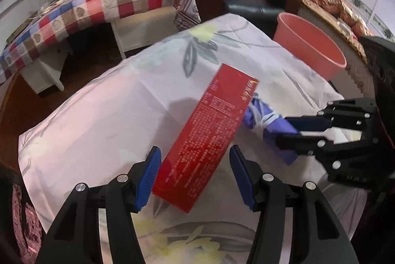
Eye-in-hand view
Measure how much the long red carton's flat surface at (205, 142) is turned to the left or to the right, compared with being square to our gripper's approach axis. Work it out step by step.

Normal (right, down, forward): x=-0.02, y=-0.14, z=-0.99
Fingers: x=-0.02, y=-0.40, z=0.92
Result: 3° left

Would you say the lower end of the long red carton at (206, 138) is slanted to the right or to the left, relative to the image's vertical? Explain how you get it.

Ends: lower (169, 203); upper (240, 70)
Result: Left

